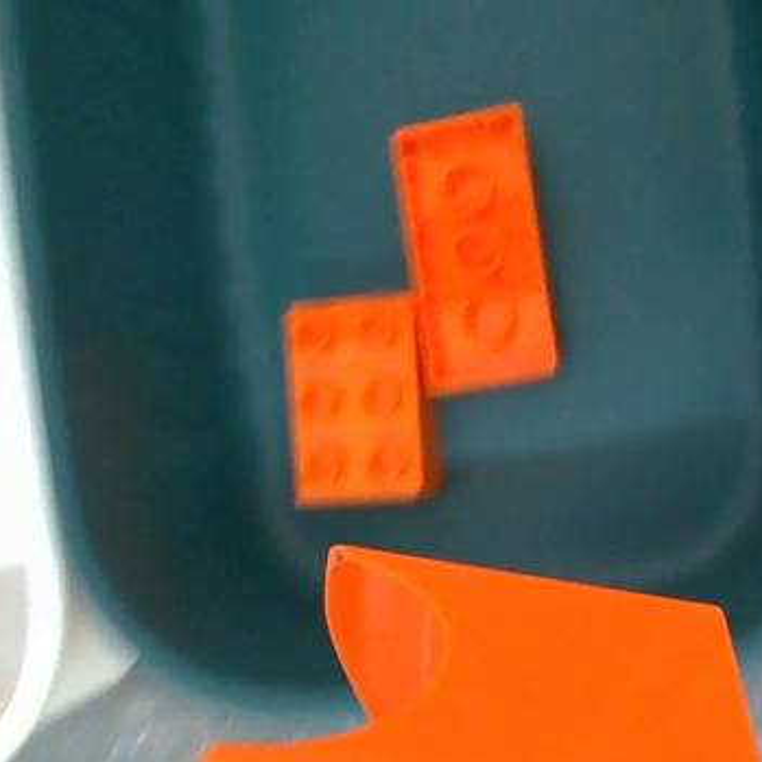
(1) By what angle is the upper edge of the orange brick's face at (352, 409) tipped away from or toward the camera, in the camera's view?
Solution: away from the camera by 4 deg
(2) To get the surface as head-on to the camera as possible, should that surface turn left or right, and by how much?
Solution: turn it right by 21 deg
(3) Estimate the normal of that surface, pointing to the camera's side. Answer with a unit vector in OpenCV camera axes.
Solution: [-0.33, -0.09, -0.94]
